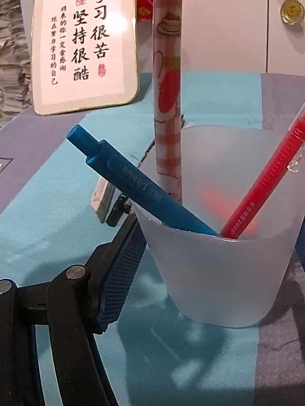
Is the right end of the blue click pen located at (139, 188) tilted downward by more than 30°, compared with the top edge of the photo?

yes

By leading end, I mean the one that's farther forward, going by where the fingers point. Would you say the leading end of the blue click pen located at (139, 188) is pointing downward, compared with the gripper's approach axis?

yes

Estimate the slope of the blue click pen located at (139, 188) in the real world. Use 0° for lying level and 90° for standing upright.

59°

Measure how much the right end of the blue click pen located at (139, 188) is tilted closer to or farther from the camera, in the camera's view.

farther by 34°

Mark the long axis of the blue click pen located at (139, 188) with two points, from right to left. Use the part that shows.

(213, 242) and (70, 130)

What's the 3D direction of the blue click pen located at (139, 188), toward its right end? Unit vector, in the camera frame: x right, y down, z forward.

x=0.67, y=0.49, z=0.56

